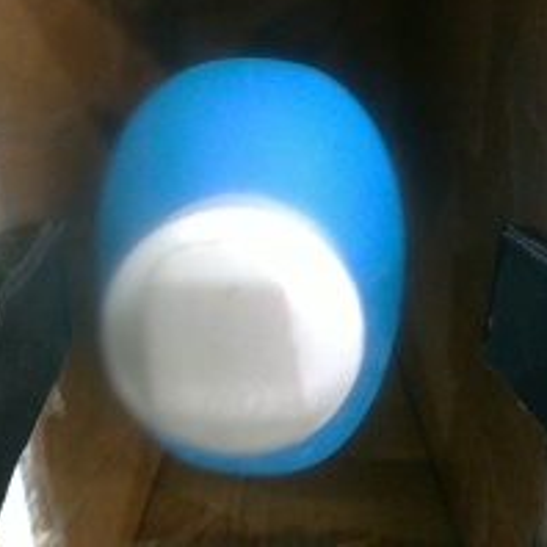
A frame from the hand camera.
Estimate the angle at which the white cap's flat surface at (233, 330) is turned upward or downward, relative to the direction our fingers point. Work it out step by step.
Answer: Normal (right, down, forward): x=-0.03, y=0.33, z=-0.94
Fingers: x=-0.09, y=-0.39, z=0.92
Result: Upward by 4°.
